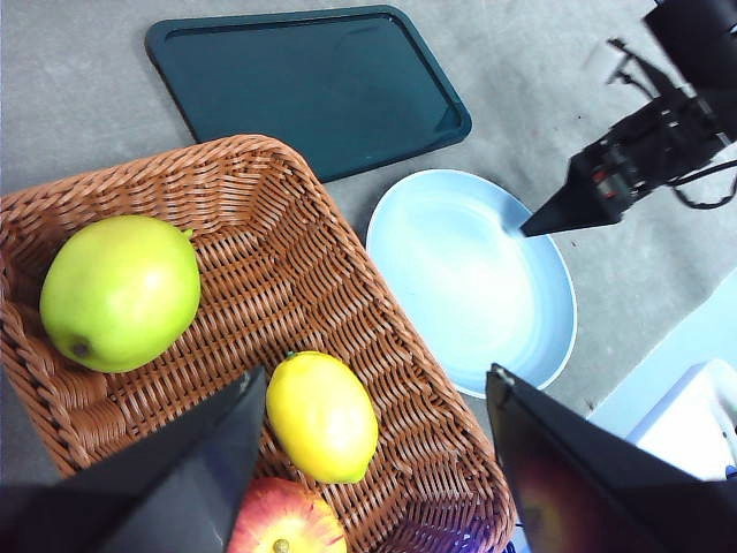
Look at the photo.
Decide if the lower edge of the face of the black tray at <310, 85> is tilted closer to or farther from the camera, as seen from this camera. Closer to the camera.
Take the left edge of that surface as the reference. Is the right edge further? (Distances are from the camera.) Yes.
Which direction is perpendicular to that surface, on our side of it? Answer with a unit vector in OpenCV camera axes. x=0.40, y=-0.40, z=-0.83
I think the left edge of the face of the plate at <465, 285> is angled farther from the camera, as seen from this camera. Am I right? No.
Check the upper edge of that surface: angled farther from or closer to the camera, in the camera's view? Farther from the camera.
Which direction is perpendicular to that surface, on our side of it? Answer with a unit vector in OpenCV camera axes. x=0.41, y=-0.38, z=-0.83
